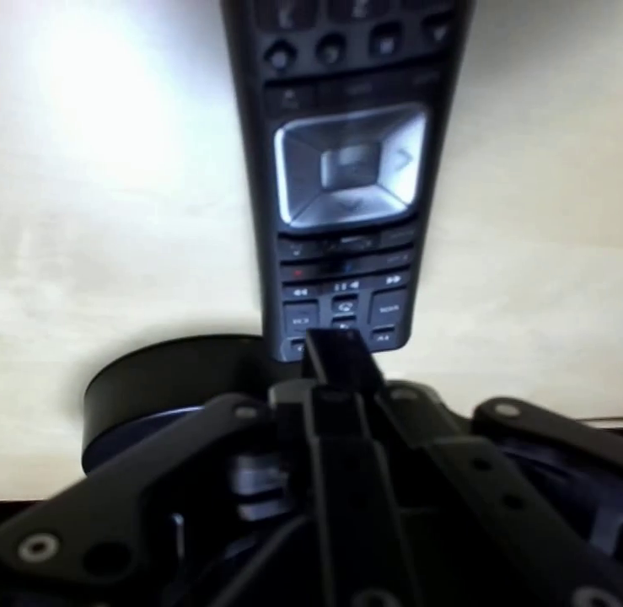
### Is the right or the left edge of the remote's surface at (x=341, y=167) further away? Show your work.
Normal (right, down, forward): x=0.15, y=0.82, z=-0.56
Result: right

